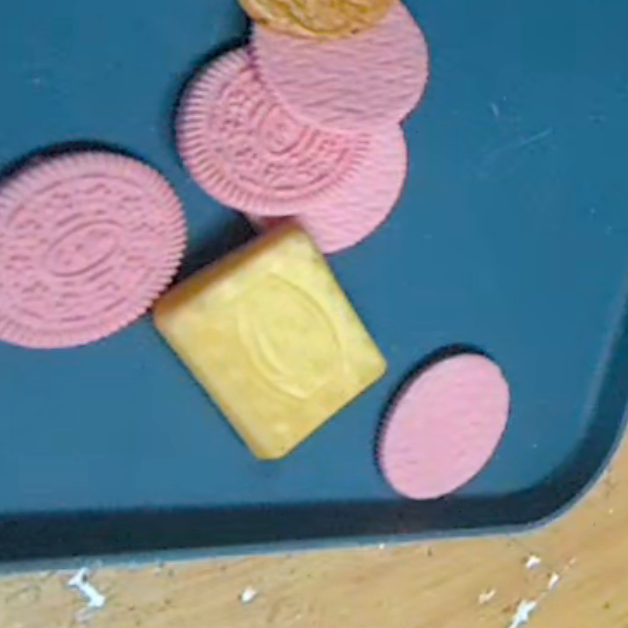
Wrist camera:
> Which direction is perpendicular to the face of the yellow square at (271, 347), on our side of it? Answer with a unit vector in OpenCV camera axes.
[0.56, 0.32, -0.77]
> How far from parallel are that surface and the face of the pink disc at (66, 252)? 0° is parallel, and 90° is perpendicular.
6 degrees.
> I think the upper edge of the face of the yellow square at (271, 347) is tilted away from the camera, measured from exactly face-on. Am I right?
No.
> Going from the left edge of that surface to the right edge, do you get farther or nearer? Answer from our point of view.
Farther.
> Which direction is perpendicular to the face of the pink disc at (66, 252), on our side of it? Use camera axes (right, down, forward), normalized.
[0.60, 0.22, -0.77]
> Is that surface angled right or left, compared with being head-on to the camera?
Right.
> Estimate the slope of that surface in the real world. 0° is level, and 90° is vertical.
1 degree.
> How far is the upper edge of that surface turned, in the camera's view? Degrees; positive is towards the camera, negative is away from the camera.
14
